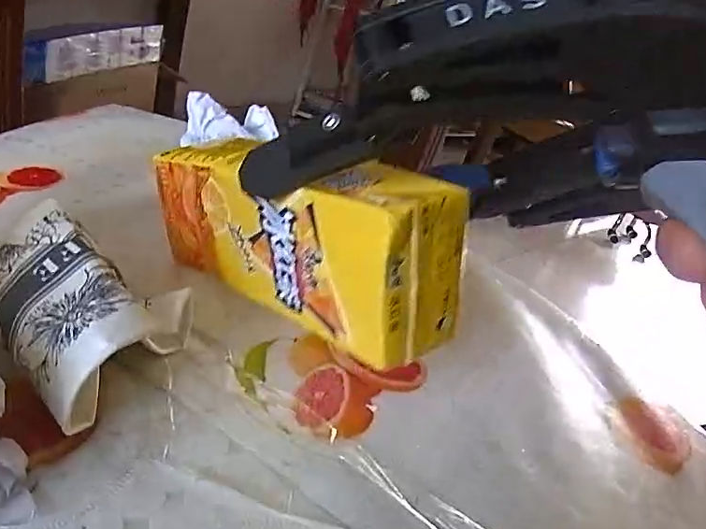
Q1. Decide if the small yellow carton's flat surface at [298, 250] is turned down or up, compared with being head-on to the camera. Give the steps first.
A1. Normal (right, down, forward): [-0.70, 0.30, -0.64]
Result: Down

